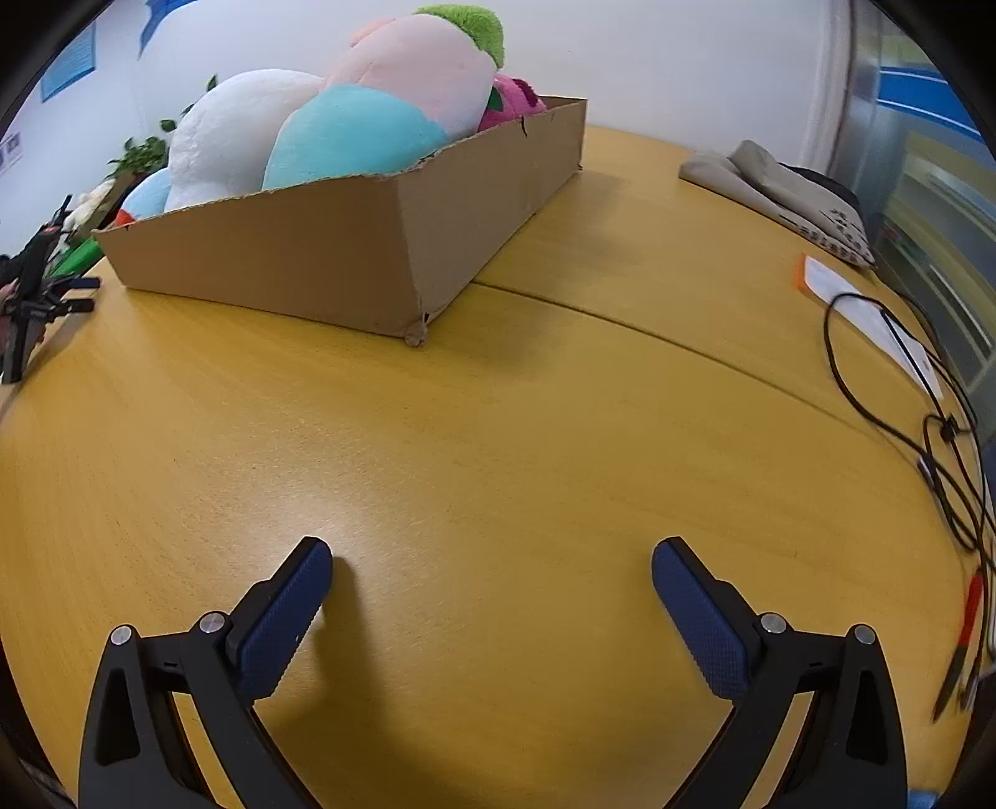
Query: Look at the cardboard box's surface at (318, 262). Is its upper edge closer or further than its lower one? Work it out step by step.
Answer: Normal (right, down, forward): (-0.34, 0.74, -0.58)
Result: Closer
